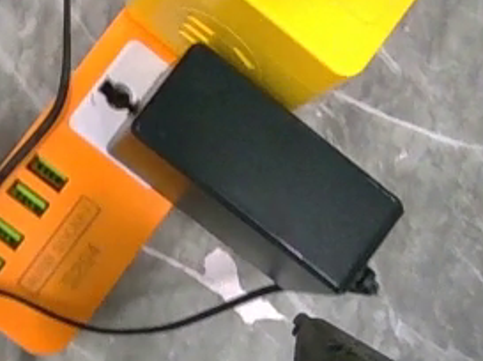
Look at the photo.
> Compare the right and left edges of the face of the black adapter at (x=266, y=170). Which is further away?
Right
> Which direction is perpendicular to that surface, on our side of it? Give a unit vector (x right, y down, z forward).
[0.19, -0.06, -0.98]
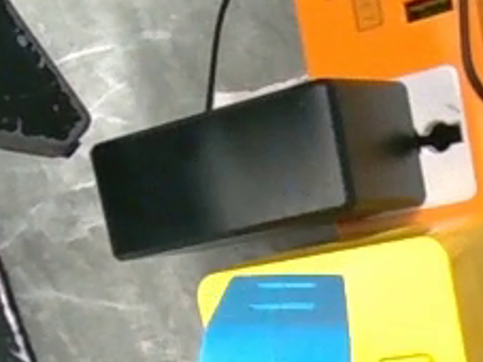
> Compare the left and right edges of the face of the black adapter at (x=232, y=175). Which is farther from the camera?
Left
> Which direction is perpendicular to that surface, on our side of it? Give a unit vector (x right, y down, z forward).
[-0.51, 0.02, -0.86]
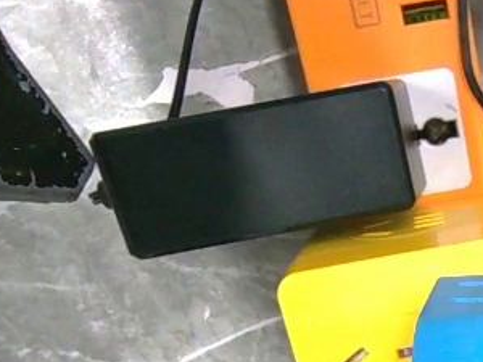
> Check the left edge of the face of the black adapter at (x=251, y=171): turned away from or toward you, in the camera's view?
Away
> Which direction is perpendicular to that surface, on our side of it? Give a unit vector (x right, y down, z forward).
[-0.27, 0.09, -0.96]
